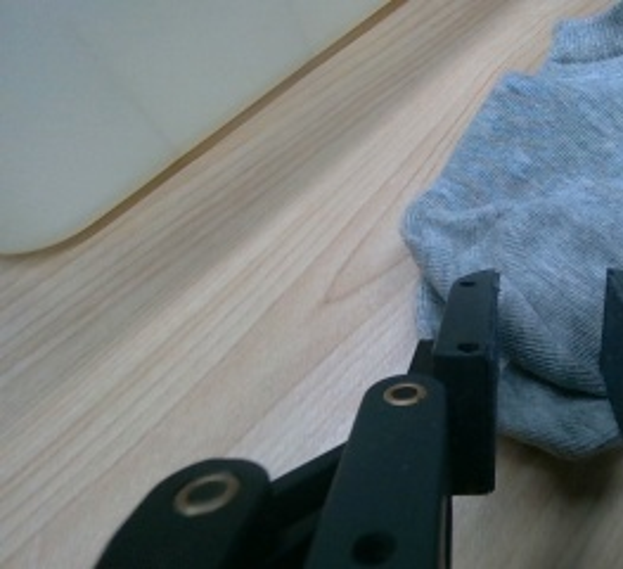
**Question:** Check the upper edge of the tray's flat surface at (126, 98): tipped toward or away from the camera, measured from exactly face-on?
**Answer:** Toward

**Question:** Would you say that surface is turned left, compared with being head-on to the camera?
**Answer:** Nope

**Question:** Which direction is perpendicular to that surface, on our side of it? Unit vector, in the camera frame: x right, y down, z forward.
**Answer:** (0.64, 0.49, -0.60)

